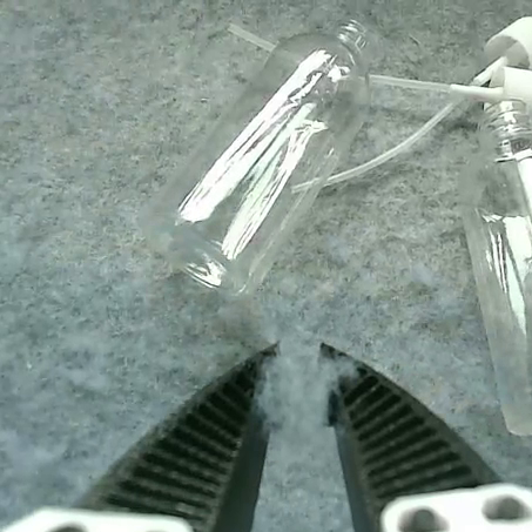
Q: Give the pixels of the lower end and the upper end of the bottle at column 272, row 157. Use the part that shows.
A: column 201, row 283 and column 350, row 17
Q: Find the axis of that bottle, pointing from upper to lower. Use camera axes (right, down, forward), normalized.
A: [-0.44, 0.85, -0.30]
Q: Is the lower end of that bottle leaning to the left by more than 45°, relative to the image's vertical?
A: No
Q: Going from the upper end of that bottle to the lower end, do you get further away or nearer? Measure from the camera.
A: Nearer
